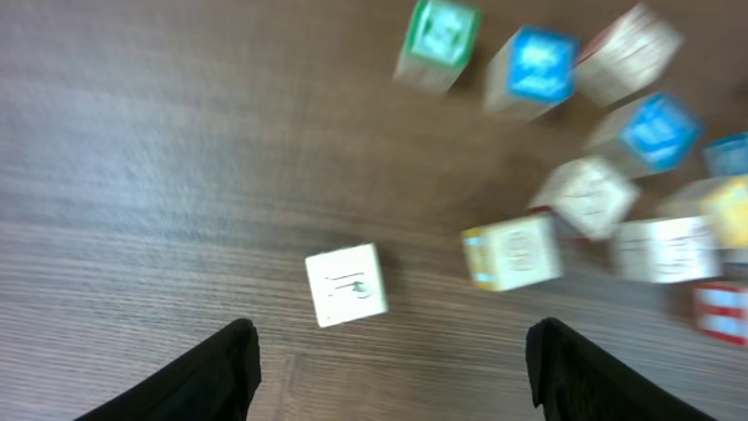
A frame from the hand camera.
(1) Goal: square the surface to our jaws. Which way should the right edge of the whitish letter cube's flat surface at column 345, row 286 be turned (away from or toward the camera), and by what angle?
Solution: turn it toward the camera by 6°
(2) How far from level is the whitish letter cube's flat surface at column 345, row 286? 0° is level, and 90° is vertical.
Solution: 4°
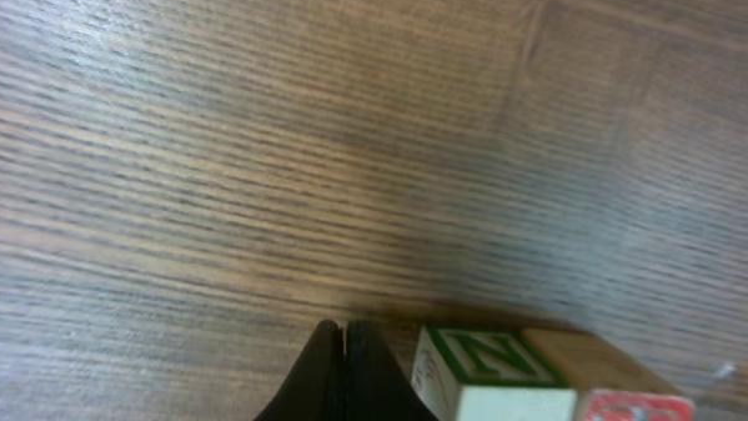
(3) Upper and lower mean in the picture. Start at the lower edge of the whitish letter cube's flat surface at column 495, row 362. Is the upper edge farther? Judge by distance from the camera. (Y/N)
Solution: Y
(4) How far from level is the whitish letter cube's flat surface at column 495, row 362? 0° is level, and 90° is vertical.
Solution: 88°
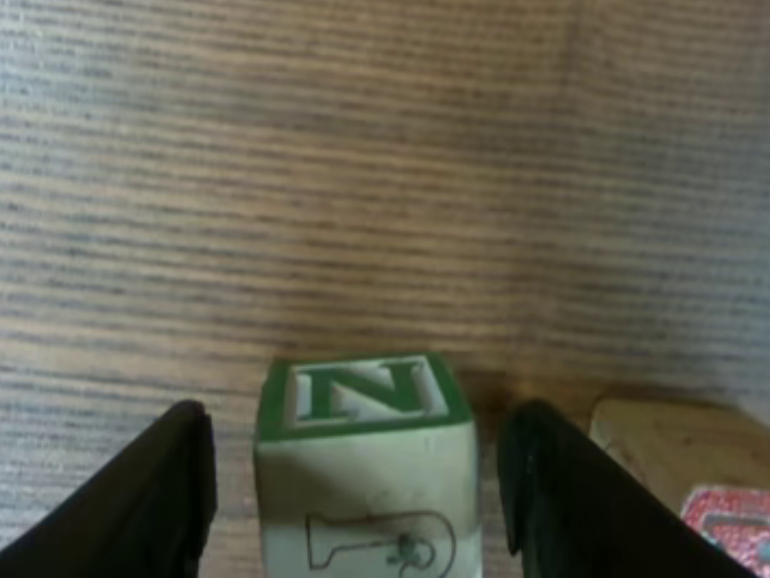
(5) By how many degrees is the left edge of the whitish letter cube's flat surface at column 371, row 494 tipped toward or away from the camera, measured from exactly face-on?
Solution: toward the camera by 6°
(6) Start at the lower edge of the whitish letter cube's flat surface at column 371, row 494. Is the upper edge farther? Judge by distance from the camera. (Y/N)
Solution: N
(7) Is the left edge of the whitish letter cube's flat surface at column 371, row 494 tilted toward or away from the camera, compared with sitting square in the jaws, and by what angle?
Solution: toward the camera by 5°
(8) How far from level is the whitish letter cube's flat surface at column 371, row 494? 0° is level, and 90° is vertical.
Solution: 1°
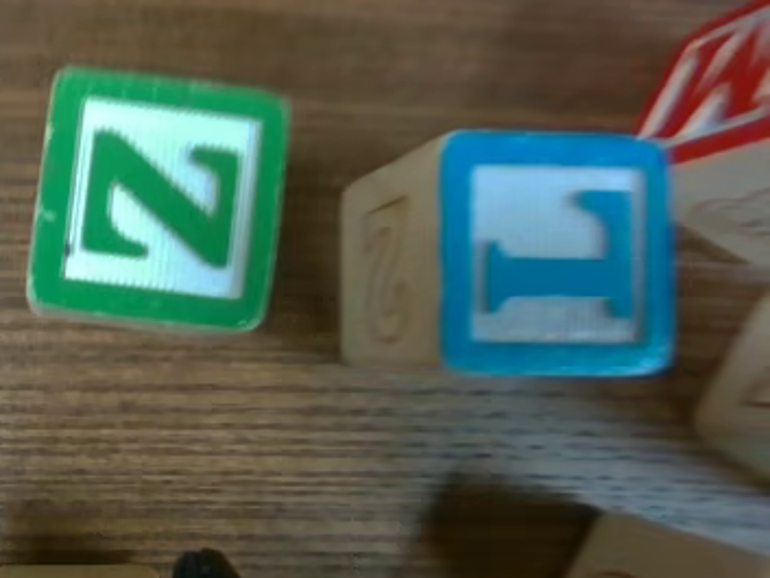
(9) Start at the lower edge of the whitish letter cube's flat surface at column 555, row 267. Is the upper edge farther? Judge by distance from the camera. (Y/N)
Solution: Y
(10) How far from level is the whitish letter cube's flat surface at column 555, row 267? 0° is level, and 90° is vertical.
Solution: 3°
